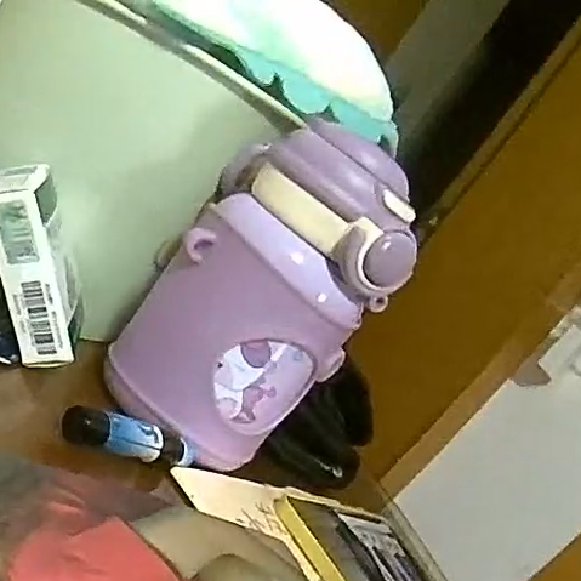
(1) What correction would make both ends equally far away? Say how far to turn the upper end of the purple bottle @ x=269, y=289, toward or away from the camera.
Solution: turn it 4 deg away from the camera
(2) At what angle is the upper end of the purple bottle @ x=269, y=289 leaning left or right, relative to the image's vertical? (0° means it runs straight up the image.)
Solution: 35 deg right
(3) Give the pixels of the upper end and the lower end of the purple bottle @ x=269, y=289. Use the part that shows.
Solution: x=370, y=141 and x=163, y=440
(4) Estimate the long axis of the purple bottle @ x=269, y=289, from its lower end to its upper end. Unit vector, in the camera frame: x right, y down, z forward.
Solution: x=0.59, y=-0.81, z=-0.06
